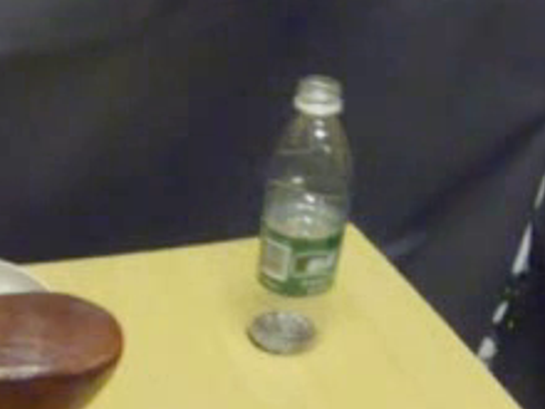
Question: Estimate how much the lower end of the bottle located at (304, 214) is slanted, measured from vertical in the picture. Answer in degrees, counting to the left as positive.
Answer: 8

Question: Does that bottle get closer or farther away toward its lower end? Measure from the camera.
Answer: farther away

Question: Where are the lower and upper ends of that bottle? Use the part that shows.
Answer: (279, 351) and (317, 75)

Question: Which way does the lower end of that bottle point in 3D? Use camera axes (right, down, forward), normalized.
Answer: (-0.10, 0.96, 0.28)

